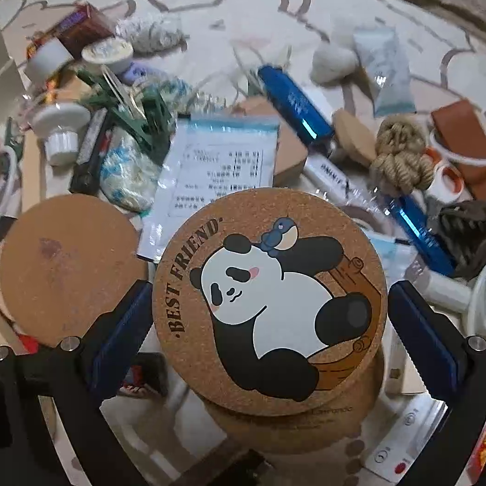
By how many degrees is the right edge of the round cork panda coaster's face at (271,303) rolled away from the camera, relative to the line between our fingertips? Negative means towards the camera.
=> 2
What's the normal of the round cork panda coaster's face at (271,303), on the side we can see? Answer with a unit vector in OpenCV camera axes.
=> [-0.06, -0.17, -0.98]
